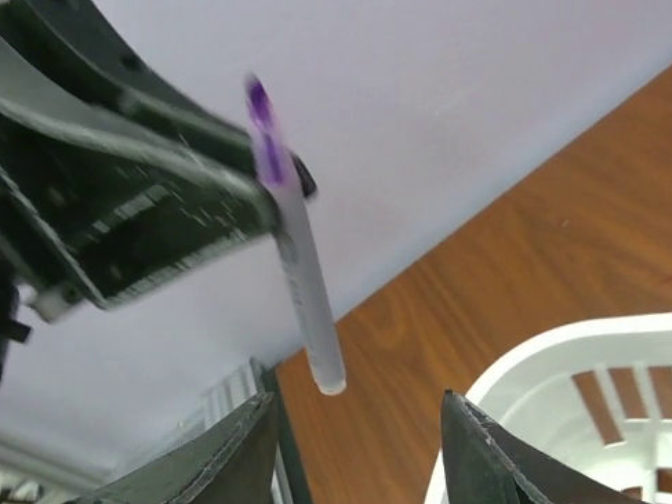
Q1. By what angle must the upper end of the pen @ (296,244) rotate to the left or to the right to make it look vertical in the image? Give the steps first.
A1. Ends: upper (253,77); lower (336,394)
Result: turn it 15 degrees right

